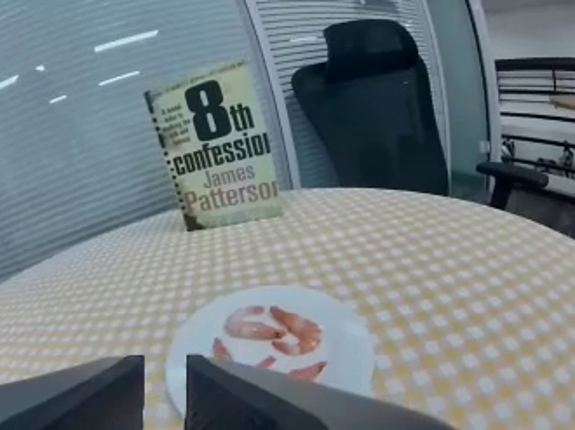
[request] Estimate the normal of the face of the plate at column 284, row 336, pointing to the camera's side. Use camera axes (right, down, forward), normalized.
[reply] (-0.13, -0.90, -0.42)
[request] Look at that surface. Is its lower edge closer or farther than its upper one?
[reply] Closer
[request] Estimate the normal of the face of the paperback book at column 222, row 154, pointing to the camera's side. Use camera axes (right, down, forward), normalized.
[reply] (0.08, 0.36, -0.93)
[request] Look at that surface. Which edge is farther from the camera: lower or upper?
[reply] Lower
